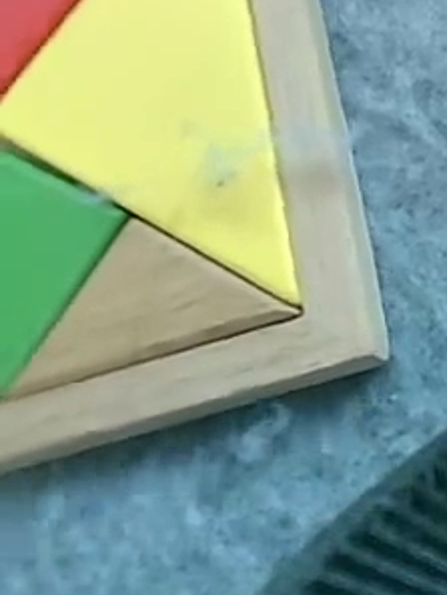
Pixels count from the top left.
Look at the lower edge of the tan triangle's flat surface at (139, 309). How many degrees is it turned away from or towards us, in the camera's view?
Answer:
towards by 12 degrees
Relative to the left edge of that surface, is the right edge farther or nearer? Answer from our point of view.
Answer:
nearer
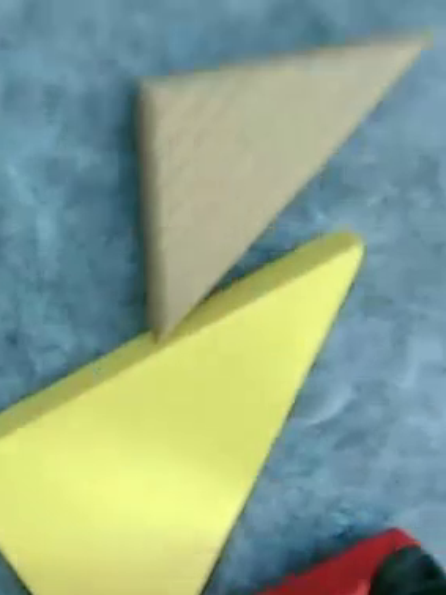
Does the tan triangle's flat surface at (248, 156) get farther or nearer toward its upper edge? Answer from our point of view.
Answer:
nearer
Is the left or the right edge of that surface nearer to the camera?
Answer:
left
